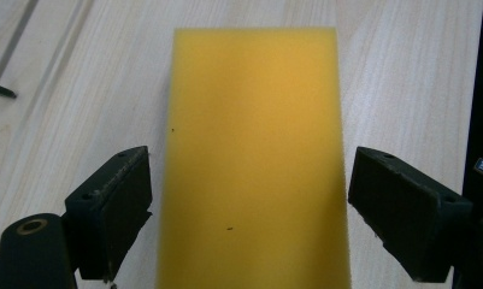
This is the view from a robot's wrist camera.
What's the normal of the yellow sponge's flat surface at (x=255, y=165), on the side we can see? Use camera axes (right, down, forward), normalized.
x=0.01, y=-0.18, z=-0.98
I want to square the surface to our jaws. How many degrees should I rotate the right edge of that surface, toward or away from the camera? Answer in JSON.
{"turn": "away", "degrees": 2}
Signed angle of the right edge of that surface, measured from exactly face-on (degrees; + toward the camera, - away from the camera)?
-4
